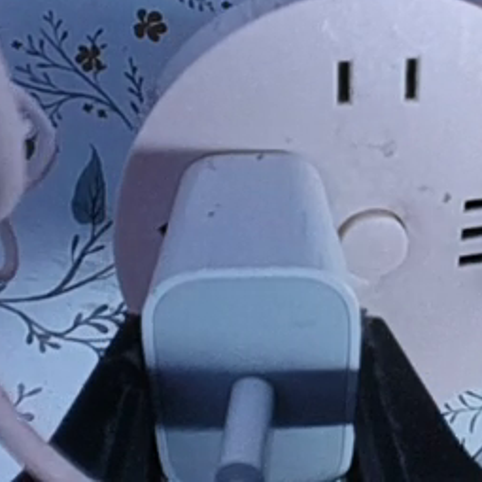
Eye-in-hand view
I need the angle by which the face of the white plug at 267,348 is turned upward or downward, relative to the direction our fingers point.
Up by 19 deg

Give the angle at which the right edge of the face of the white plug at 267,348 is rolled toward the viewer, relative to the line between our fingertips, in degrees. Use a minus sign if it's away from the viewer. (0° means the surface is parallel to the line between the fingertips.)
0

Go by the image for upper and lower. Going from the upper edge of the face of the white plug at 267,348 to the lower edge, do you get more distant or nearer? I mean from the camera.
More distant

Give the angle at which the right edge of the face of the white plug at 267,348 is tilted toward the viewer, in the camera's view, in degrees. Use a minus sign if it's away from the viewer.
0

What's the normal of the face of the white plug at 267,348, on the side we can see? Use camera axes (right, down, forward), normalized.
(-0.03, 0.44, -0.90)

